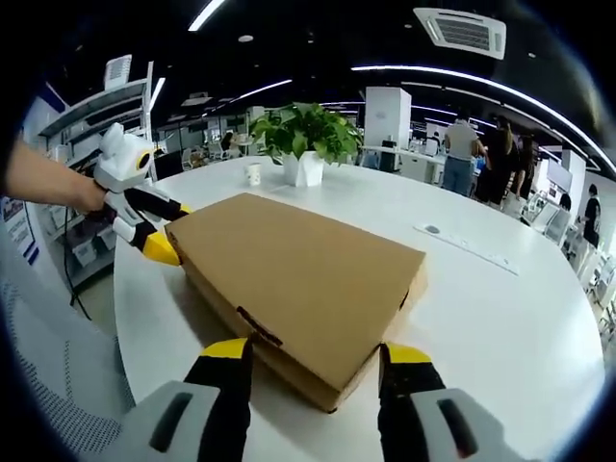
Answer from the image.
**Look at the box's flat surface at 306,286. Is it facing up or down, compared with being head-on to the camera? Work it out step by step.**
Normal (right, down, forward): x=-0.03, y=-0.87, z=-0.49
Result: Up.

